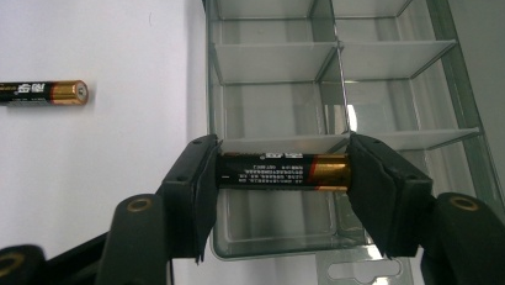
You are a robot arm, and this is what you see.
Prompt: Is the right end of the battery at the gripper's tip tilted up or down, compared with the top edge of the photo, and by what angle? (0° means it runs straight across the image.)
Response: 1° down

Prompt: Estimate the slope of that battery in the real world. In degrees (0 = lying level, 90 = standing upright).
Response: 5°

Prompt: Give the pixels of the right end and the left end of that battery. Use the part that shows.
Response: (350, 173) and (216, 170)

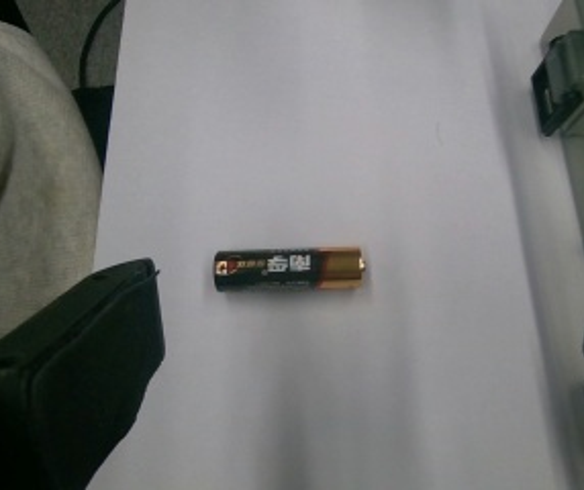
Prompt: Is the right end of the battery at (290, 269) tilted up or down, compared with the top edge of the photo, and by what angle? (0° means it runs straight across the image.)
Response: 2° up

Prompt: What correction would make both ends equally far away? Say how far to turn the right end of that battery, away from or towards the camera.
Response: Turn it 3° away from the camera

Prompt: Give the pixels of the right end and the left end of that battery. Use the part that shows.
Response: (364, 267) and (213, 271)

